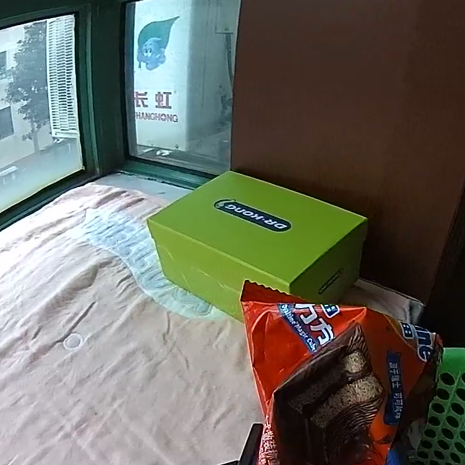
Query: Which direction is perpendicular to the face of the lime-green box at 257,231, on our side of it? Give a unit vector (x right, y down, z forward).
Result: [-0.12, -0.82, -0.56]
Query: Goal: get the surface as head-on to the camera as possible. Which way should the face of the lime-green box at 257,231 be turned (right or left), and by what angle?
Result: turn it 8 degrees right
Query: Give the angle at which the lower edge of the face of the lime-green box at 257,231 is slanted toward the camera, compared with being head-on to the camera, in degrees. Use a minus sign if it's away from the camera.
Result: 56
